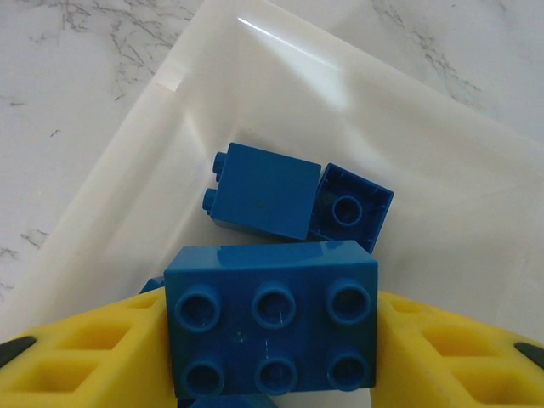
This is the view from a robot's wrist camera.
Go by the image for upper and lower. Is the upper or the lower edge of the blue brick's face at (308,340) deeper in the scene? The lower edge.
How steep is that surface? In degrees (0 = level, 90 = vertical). 16°.
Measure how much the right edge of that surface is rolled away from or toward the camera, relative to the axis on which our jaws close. 1° toward the camera.
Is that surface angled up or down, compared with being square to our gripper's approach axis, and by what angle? 25° up.
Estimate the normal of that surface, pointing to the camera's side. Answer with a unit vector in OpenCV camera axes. (-0.03, 0.09, -1.00)
